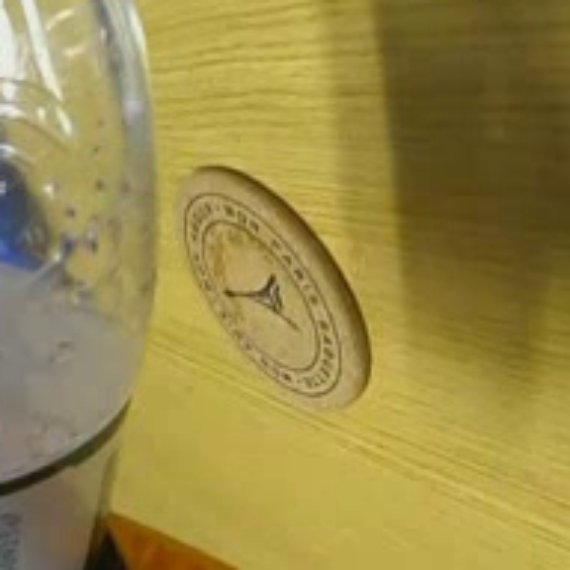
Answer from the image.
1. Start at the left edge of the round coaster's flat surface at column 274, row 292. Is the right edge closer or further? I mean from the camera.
Closer
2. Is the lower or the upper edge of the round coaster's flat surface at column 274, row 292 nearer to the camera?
The upper edge
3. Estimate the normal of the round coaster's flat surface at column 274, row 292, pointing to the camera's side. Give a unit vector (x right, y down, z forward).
[-0.73, 0.52, -0.44]
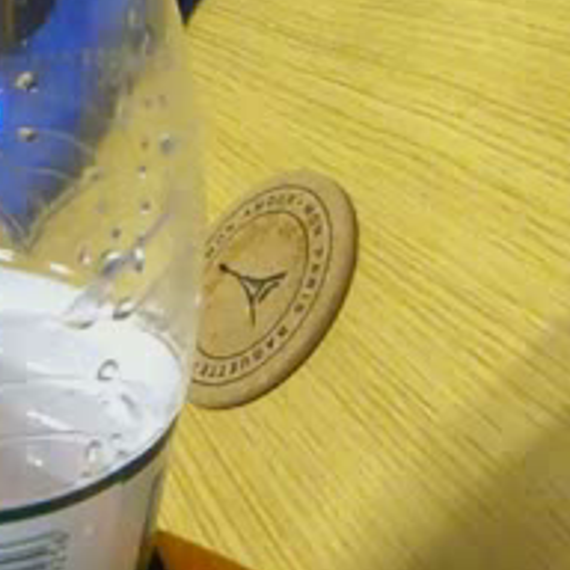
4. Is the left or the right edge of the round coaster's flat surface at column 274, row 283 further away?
The left edge
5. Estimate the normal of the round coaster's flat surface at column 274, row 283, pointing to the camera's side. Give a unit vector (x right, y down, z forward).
[-0.73, -0.41, -0.55]
